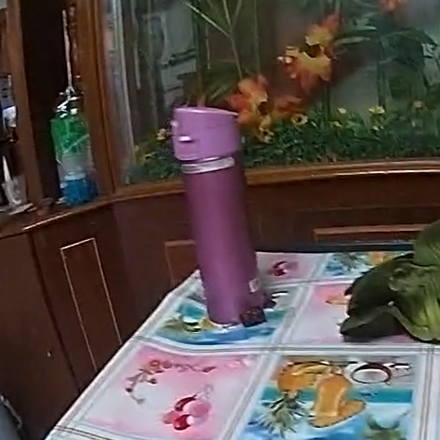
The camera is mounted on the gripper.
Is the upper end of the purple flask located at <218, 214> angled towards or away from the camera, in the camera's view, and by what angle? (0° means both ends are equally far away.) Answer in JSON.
{"direction": "towards", "degrees": 15}

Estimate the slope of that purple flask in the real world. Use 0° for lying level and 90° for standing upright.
88°

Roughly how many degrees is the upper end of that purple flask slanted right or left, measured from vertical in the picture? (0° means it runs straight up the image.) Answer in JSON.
{"direction": "left", "degrees": 10}

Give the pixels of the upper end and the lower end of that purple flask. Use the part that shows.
<200, 102> and <240, 326>

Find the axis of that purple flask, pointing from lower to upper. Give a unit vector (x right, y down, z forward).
x=-0.19, y=-0.95, z=-0.26

